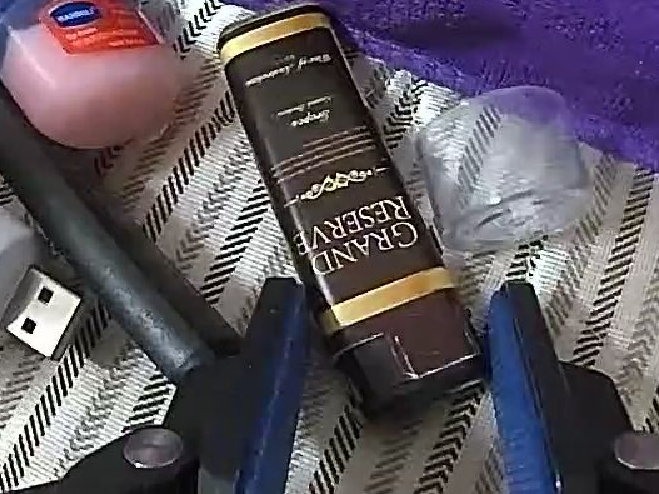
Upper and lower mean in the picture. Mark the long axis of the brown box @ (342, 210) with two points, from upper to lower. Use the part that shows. (252, 16) and (436, 401)
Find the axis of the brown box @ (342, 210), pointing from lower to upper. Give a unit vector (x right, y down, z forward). x=-0.40, y=-0.86, z=0.32
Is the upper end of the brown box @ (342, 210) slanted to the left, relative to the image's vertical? Yes.
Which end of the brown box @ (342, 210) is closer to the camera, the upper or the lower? Lower.
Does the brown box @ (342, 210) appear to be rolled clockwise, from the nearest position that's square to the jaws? No.
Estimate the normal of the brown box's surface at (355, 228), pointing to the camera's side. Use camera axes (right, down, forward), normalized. x=-0.10, y=-0.30, z=-0.95
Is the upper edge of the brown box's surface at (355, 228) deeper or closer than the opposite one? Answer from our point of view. Deeper.
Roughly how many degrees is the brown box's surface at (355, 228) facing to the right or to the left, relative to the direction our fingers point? 2° left.
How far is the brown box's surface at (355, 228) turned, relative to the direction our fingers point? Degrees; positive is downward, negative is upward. -43
